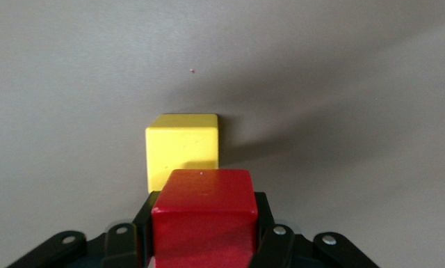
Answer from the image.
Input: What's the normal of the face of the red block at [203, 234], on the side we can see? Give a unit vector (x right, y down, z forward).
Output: [-0.01, 0.29, -0.96]
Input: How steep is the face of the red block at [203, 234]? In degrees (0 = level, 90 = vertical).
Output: 3 degrees
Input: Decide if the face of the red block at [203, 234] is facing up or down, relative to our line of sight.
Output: down
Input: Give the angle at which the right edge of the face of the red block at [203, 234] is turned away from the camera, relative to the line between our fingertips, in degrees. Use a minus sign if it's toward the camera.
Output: 0
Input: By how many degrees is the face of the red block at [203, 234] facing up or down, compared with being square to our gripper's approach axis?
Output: down by 5 degrees
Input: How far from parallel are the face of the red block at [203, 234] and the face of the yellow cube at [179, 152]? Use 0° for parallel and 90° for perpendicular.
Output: 2 degrees
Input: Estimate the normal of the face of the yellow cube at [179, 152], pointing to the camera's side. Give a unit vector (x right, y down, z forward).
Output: [0.02, 0.27, -0.96]
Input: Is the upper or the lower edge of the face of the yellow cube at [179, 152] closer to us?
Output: upper
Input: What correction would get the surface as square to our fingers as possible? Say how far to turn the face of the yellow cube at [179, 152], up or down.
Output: turn it up by 5 degrees
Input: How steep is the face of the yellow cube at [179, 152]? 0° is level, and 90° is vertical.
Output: 1 degree
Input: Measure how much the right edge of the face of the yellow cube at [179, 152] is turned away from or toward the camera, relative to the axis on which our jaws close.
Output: away by 2 degrees
